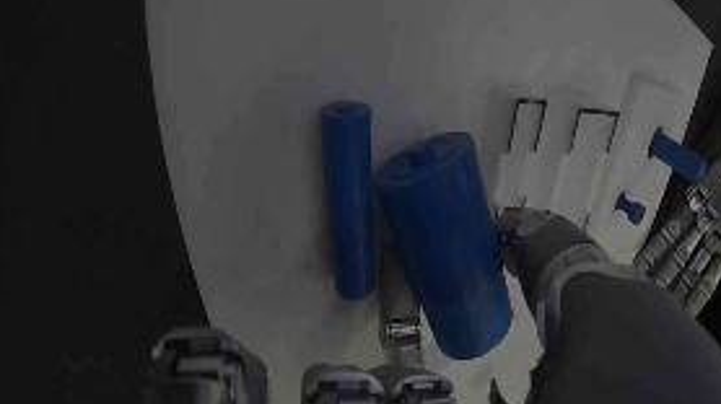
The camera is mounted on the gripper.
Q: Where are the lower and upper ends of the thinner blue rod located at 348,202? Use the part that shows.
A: 357,301 and 342,101
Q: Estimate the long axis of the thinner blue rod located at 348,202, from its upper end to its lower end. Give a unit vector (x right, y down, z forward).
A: (0.07, 0.89, 0.45)
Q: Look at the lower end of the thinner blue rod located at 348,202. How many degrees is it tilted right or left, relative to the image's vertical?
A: 4° right
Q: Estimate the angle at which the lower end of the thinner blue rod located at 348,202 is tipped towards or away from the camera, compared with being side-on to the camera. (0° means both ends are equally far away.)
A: 28° away
